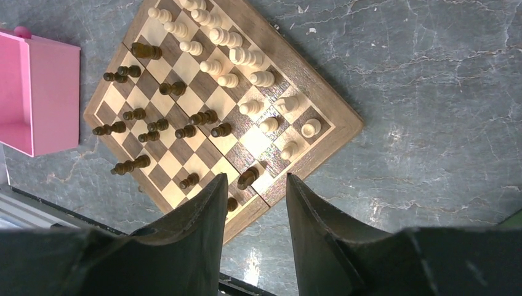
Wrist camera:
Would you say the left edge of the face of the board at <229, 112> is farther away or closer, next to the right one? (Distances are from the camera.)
farther away
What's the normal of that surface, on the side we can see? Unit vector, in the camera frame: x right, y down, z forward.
x=-0.35, y=0.22, z=-0.91
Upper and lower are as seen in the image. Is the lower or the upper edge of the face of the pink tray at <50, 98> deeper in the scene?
lower
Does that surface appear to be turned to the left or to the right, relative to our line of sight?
right
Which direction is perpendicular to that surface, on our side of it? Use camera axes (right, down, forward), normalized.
x=0.92, y=0.29, z=-0.26
